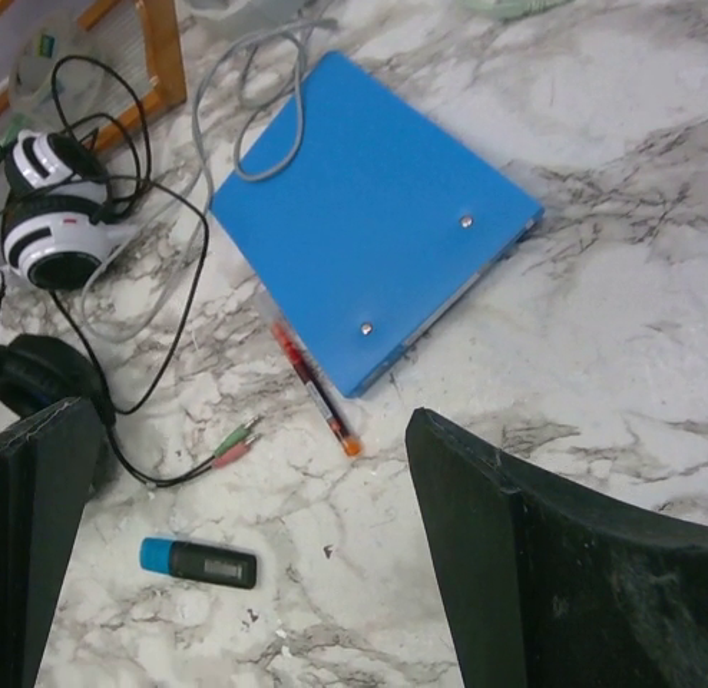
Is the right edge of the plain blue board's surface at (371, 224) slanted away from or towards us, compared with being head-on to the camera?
Towards

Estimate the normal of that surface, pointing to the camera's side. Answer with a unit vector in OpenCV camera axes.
(-0.50, -0.22, -0.84)

